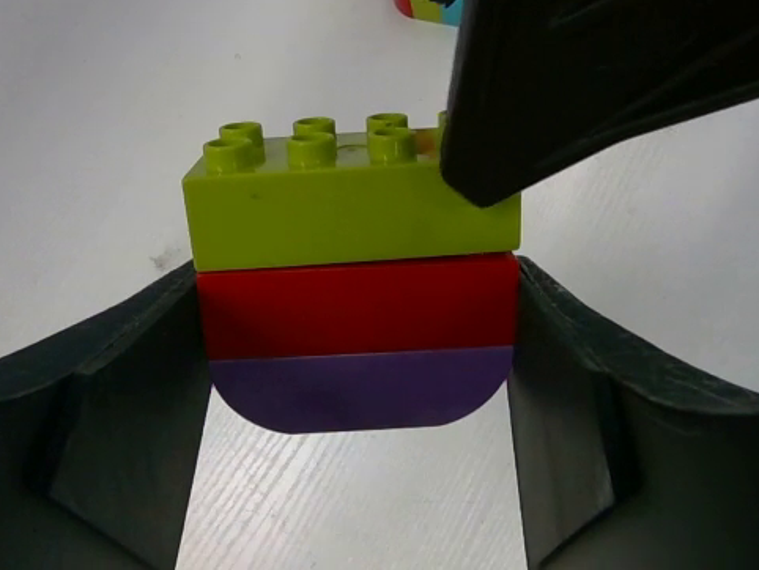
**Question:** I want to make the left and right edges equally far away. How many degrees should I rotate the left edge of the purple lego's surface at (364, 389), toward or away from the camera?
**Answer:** turn it 2° away from the camera

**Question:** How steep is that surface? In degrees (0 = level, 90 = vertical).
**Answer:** 39°

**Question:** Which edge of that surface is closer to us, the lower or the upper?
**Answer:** the upper edge

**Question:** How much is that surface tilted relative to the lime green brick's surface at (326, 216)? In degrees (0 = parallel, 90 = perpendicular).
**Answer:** 4°

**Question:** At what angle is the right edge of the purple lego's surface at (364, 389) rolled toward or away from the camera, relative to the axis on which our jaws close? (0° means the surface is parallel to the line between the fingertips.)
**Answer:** 3° away from the camera

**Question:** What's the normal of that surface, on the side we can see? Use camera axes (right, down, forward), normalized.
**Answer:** (0.05, 0.47, -0.88)

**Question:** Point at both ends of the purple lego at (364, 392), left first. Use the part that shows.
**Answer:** (210, 400) and (516, 384)

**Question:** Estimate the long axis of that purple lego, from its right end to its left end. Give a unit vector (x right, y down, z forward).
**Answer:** (-1.00, 0.04, -0.03)

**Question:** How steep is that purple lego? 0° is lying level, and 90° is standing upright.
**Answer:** 12°

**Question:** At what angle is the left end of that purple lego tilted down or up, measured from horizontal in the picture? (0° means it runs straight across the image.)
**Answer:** 3° down

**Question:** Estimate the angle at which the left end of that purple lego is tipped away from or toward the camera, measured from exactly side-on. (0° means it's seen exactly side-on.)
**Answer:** 0°

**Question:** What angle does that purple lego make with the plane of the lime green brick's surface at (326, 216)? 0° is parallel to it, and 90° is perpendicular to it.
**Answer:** 0°

